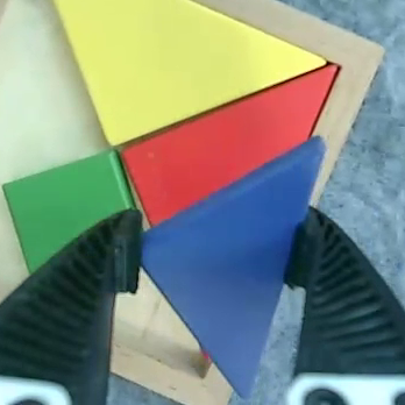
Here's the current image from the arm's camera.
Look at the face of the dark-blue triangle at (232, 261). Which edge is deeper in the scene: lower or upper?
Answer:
the lower edge
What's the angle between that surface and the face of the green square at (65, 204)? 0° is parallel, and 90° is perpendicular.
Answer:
24 deg
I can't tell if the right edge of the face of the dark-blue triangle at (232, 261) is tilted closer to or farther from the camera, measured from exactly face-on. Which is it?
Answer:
farther from the camera
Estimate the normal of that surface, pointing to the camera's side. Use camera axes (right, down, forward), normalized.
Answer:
(0.11, 0.51, -0.85)
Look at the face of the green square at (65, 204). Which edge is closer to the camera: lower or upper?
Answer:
the upper edge
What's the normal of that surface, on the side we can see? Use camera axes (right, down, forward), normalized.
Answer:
(-0.04, 0.15, -0.99)
